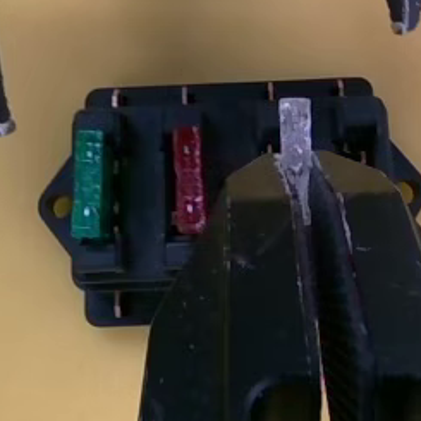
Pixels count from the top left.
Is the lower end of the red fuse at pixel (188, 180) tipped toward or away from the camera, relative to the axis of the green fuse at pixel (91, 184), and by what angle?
1° away
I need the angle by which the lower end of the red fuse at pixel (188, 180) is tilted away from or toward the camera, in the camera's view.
7° toward
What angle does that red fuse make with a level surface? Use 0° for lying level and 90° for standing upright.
1°
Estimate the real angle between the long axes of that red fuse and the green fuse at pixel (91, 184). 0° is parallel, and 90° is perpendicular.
1°
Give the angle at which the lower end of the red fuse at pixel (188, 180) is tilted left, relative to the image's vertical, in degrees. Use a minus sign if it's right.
-2
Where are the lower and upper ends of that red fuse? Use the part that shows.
(190, 234) and (186, 127)
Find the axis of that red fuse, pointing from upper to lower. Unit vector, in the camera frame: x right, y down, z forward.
(0.05, 1.00, -0.08)
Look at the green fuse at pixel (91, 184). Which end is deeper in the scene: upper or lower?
upper
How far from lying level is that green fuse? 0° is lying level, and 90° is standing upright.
1°
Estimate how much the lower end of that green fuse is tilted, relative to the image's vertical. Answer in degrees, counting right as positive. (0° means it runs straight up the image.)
1
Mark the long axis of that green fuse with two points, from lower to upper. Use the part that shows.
(92, 240) and (91, 129)
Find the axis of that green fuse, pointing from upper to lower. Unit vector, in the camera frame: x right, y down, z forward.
(0.05, 0.99, -0.10)
